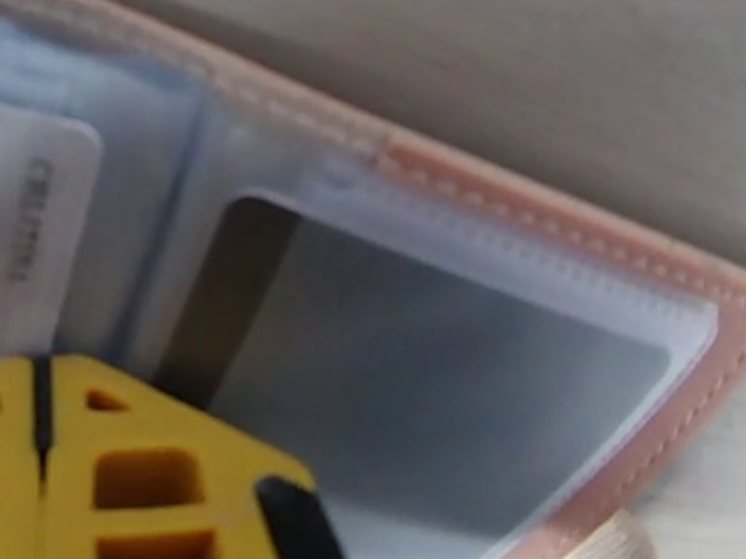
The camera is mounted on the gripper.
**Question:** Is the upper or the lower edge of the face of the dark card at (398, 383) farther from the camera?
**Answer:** lower

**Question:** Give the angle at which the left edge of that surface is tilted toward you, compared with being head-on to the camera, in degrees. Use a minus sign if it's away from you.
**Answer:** -5

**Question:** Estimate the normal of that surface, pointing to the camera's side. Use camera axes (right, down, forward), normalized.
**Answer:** [-0.08, 0.58, -0.81]

